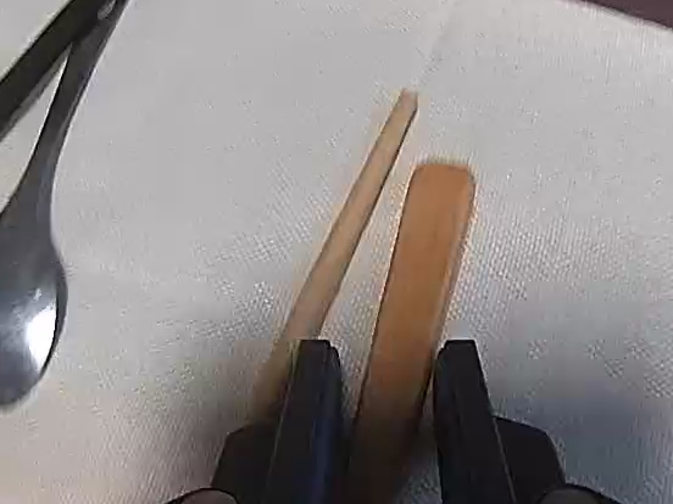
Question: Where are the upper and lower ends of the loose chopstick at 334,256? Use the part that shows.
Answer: 414,92 and 254,420

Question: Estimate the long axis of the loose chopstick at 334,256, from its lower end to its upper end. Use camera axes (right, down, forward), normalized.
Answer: x=0.40, y=-0.82, z=0.41

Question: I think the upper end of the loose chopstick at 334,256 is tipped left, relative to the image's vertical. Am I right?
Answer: no

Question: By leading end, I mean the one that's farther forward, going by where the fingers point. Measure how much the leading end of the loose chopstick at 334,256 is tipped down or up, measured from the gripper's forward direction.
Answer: 41° up

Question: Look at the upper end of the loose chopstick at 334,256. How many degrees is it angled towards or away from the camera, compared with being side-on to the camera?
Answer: 26° away

